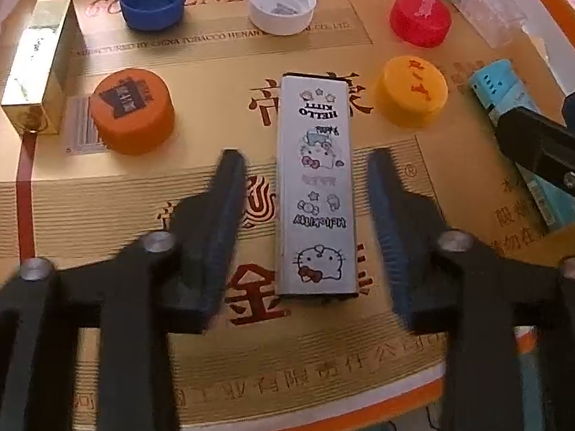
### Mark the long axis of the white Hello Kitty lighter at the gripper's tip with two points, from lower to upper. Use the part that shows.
column 318, row 295 and column 312, row 73

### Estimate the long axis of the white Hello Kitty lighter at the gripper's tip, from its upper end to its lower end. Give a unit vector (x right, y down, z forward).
x=0.00, y=0.98, z=-0.22

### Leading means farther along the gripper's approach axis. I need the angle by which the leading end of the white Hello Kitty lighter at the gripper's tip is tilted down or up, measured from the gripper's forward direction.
40° up

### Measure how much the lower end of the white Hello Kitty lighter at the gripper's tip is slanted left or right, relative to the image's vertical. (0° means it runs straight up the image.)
1° right

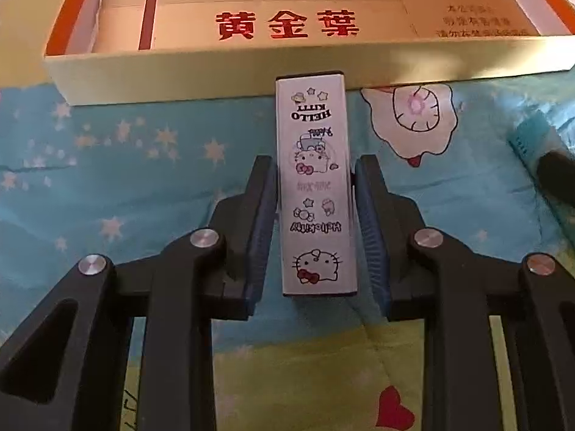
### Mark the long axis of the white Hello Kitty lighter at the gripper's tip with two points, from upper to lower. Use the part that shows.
column 308, row 74 and column 321, row 295

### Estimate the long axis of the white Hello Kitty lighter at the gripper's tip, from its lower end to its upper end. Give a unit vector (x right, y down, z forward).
x=-0.04, y=-1.00, z=0.03

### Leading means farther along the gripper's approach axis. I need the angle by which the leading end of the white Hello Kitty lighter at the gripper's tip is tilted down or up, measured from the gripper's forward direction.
51° up

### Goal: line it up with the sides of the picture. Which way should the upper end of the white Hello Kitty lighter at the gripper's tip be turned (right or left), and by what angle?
turn it 4° right

